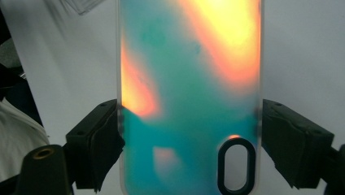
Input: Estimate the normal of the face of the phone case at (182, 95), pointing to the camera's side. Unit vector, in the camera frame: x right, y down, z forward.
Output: x=0.00, y=0.03, z=-1.00
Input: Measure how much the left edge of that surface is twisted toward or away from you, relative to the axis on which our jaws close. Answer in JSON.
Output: {"direction": "away", "degrees": 1}
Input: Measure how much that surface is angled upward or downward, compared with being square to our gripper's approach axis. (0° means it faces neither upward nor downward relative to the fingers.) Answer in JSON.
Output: {"direction": "up", "degrees": 16}
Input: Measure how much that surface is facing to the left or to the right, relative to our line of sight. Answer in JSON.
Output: {"direction": "right", "degrees": 3}
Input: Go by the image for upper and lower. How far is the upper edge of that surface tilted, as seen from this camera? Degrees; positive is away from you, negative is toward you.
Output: -1
